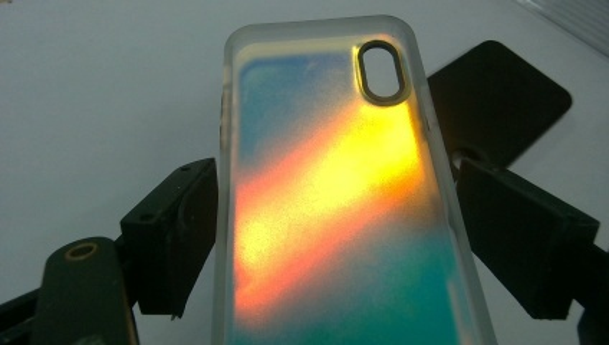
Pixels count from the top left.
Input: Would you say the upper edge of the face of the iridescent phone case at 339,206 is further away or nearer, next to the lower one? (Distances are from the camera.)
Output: Further away.
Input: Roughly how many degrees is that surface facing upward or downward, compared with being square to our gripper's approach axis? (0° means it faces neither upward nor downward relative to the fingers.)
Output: Upward by 39 deg.
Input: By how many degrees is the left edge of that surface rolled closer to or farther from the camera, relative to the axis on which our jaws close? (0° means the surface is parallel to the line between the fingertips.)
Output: Farther from the camera by 4 deg.
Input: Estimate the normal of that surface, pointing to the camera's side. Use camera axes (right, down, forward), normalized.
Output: x=-0.07, y=-0.36, z=-0.93
